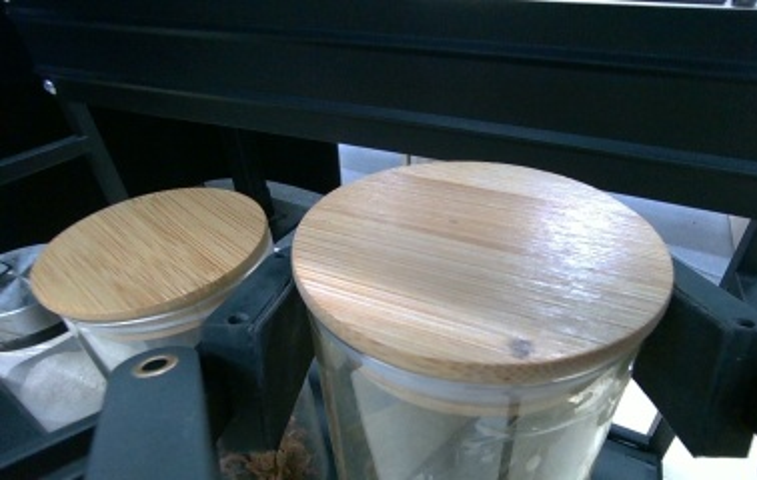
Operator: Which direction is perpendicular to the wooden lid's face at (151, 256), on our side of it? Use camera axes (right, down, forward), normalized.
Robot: x=-0.05, y=-0.80, z=-0.60
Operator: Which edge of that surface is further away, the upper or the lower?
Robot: Upper
